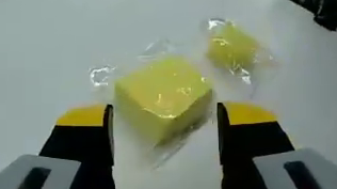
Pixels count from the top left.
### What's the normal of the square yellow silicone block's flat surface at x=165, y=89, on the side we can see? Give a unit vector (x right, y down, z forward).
[0.24, -0.64, -0.73]

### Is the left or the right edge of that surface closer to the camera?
the left edge

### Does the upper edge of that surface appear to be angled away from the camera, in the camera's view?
yes

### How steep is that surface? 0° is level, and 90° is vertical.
0°

